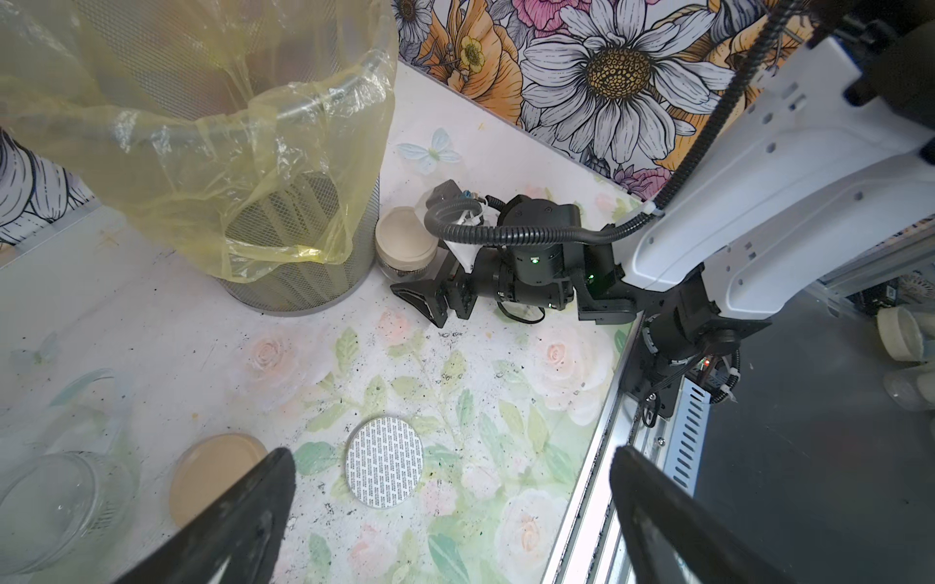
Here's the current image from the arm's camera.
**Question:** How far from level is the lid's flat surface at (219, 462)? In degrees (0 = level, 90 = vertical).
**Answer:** 7°

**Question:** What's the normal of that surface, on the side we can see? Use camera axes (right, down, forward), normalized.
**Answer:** [0.25, -0.36, -0.90]

